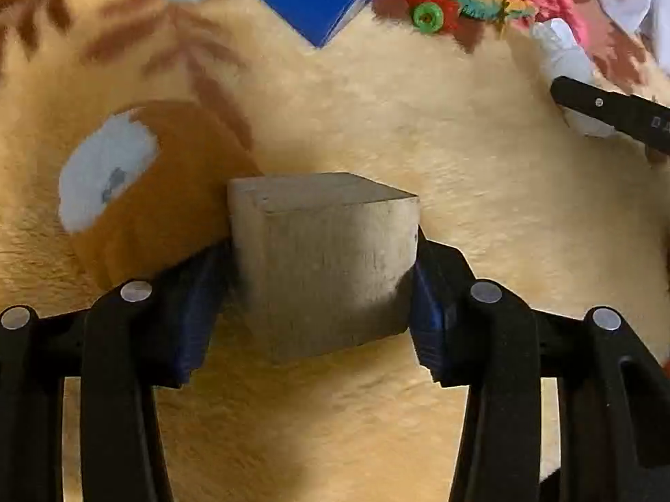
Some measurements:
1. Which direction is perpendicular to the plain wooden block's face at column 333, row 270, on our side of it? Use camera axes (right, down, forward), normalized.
(0.34, 0.31, -0.89)
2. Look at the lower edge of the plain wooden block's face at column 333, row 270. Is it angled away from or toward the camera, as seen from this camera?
Away from the camera
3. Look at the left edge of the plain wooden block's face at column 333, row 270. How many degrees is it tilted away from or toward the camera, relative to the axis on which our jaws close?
16° toward the camera
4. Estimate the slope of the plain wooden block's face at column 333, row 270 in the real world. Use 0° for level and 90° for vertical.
34°
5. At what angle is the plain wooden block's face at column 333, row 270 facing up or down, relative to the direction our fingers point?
15° up
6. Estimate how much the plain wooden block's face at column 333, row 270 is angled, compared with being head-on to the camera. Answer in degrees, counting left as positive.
-21
